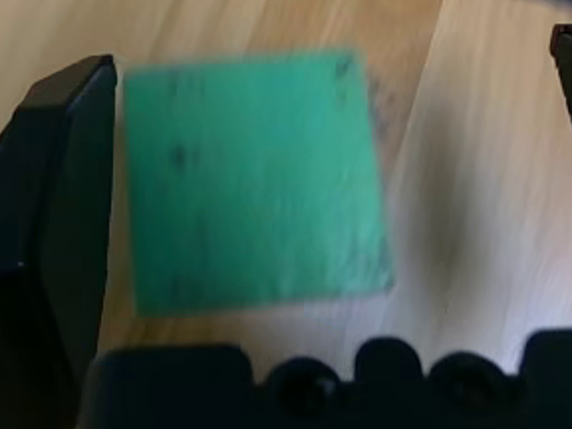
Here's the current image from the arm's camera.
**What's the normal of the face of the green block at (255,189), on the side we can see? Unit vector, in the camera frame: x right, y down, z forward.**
[0.06, -0.15, -0.99]

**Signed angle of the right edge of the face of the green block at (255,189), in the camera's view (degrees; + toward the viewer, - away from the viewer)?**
-1

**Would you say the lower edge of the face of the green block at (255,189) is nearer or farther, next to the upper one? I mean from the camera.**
nearer

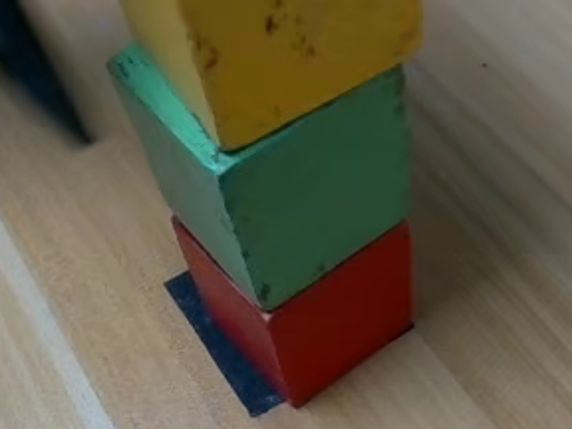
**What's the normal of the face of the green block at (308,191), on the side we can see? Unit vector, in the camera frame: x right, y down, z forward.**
[0.55, 0.53, -0.65]

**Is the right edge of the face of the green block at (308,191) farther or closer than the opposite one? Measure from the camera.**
farther

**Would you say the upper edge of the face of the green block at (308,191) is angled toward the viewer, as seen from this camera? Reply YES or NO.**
YES

